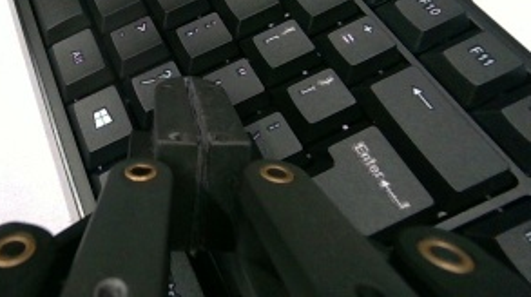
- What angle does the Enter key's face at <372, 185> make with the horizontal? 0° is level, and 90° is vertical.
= 1 deg
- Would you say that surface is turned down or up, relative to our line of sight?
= up
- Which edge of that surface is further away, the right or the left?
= right
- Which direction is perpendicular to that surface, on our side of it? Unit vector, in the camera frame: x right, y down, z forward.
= x=0.07, y=-0.28, z=-0.96
